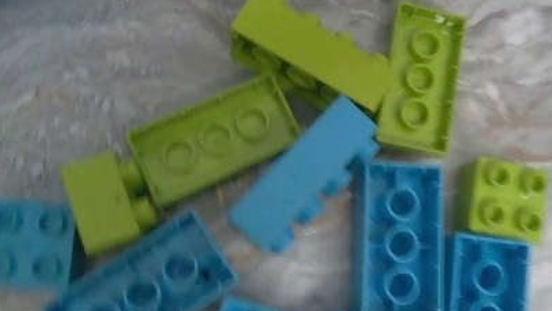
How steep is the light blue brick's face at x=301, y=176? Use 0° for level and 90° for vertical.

2°

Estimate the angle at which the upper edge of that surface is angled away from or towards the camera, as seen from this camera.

9° away

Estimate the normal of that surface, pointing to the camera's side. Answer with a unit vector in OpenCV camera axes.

[0.09, -0.18, -0.98]

